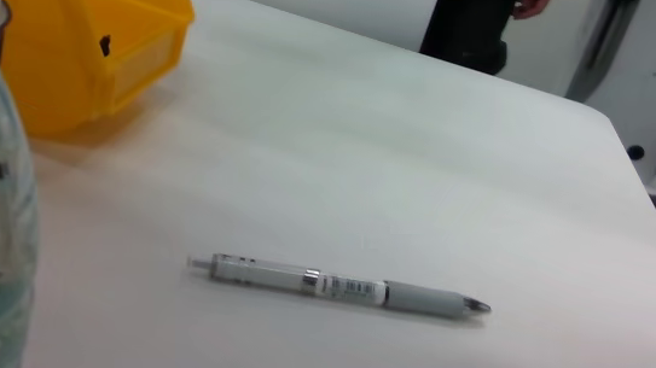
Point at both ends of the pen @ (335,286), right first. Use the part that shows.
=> (490,314) and (188,261)
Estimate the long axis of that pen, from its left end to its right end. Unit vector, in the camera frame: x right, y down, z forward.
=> (0.95, 0.17, 0.25)
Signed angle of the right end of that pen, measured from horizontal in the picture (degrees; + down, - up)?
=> 10
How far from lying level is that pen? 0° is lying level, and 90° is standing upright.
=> 0°
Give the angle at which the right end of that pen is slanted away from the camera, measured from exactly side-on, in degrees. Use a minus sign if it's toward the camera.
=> 17
